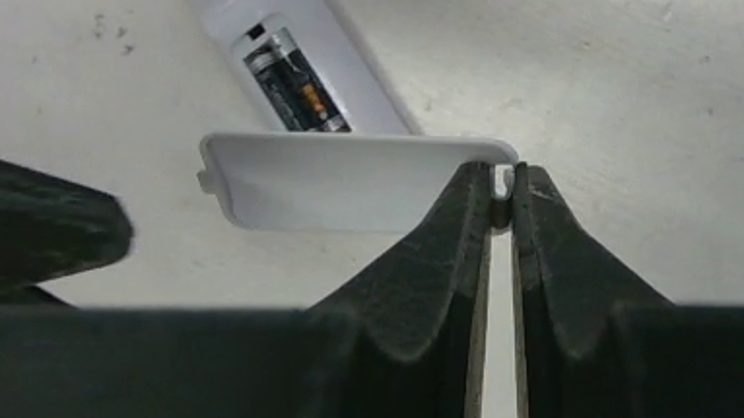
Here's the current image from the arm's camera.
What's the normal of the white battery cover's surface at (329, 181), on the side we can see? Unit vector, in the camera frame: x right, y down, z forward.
x=-0.18, y=0.71, z=-0.68

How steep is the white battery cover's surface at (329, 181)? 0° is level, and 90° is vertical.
33 degrees.

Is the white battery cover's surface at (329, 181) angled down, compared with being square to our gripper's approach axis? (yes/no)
No.

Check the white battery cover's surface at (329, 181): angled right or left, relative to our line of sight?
Left.

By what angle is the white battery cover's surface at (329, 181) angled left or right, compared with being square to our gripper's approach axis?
Left by 3 degrees.

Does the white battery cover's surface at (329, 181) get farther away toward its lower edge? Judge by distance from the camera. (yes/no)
Yes.

